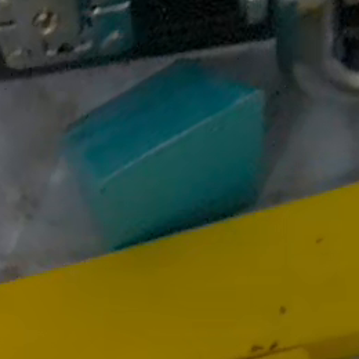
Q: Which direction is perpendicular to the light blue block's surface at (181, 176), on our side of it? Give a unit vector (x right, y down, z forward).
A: (0.38, 0.77, -0.51)
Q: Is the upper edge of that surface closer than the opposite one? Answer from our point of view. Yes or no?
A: Yes
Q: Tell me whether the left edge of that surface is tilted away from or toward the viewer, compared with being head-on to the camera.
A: Toward the viewer
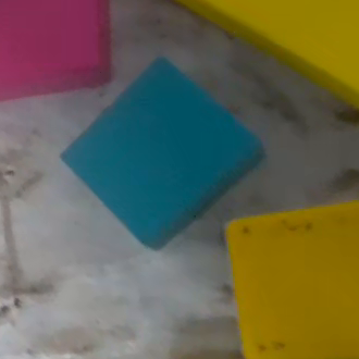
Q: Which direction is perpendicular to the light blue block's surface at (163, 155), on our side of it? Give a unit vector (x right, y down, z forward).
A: (-0.14, -0.16, -0.98)
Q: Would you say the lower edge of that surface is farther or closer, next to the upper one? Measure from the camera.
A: Closer
